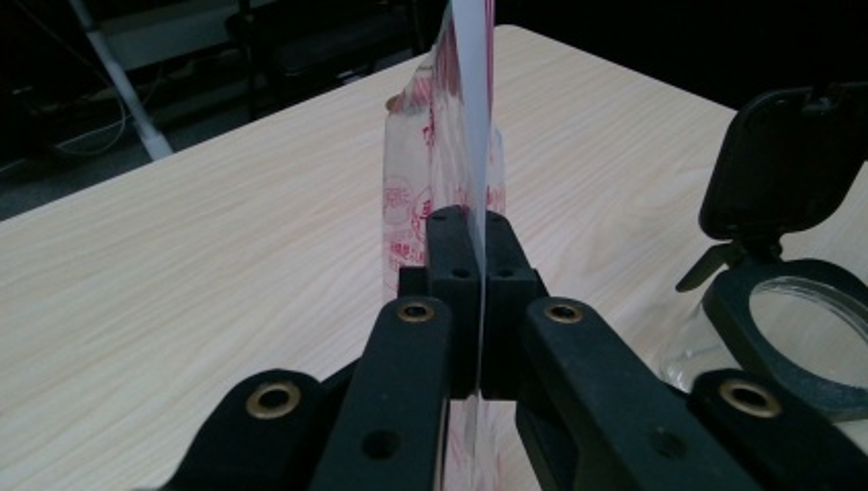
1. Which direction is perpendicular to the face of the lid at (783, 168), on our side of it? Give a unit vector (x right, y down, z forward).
x=0.12, y=0.58, z=-0.80
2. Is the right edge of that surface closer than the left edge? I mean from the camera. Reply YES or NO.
NO
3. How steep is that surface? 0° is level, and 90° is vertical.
79 deg
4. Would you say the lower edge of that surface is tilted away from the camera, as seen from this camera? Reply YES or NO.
YES
